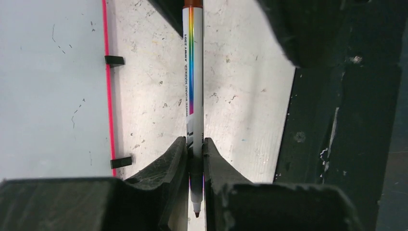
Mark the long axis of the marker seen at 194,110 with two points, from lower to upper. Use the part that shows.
197,217 and 192,0
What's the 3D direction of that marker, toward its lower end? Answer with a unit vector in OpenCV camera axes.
[0.01, 0.98, 0.22]
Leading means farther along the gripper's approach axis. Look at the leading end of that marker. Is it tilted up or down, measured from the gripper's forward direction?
up
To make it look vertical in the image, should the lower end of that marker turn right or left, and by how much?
turn it left by 1°
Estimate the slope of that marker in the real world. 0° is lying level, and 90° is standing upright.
18°
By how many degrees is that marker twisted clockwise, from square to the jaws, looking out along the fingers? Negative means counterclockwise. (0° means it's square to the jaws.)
-1
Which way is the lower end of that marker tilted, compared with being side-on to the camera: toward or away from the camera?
away
